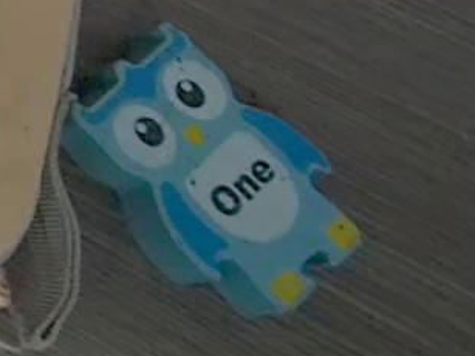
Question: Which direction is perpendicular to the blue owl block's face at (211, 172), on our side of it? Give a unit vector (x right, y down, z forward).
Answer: [0.54, -0.19, -0.82]

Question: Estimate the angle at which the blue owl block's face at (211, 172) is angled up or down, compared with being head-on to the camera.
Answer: up by 13 degrees

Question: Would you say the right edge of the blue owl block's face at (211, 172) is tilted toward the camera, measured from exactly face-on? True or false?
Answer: false

